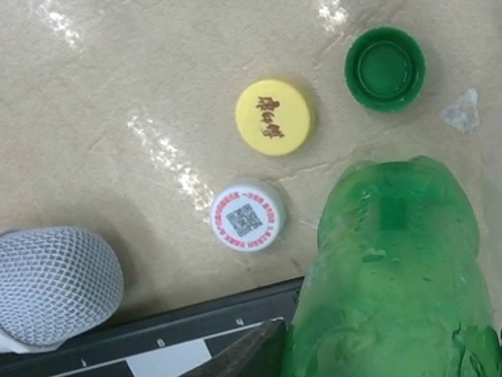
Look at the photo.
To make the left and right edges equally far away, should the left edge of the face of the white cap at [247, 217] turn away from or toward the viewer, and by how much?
turn it toward the viewer by 13°
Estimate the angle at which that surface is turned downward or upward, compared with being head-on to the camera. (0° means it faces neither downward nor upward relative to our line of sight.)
downward by 17°
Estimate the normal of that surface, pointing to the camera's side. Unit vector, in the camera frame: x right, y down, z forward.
[-0.21, 0.23, -0.95]
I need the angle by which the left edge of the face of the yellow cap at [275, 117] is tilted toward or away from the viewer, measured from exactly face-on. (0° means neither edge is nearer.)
away from the viewer by 10°
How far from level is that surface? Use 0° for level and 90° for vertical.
2°
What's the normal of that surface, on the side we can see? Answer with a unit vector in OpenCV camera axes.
[-0.22, 0.23, -0.95]
